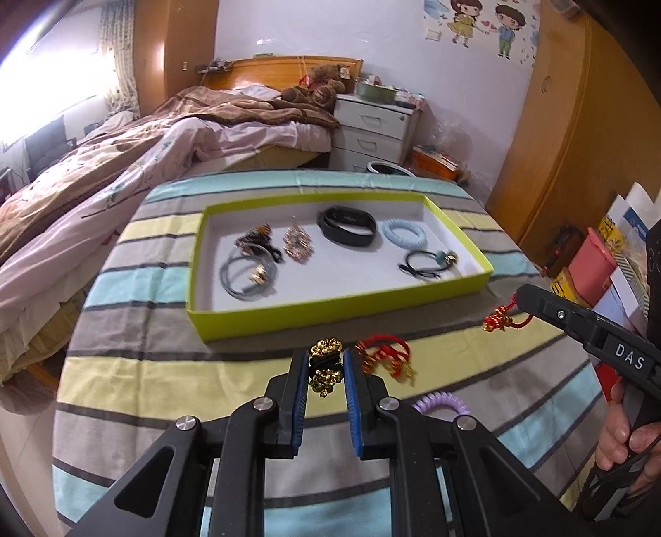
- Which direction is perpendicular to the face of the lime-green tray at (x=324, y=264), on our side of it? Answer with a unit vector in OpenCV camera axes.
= (0.12, -0.71, -0.69)
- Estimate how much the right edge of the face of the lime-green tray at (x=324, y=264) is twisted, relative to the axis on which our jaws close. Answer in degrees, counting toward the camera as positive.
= -6
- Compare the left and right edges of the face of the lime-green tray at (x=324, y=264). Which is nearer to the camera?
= Left.
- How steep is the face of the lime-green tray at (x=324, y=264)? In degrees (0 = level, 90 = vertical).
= 0°.
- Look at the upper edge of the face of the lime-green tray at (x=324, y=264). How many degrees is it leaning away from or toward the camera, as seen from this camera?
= Away by 46°.
